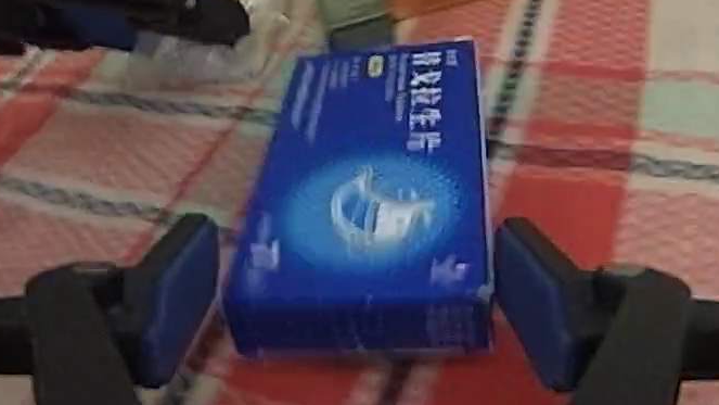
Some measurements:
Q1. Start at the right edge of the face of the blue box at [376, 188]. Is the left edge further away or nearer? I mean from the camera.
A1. Further away.

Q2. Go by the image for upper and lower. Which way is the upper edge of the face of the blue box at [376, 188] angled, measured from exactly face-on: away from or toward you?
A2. Away.

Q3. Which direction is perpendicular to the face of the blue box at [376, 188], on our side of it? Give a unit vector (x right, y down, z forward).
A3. (-0.19, -0.73, -0.66)

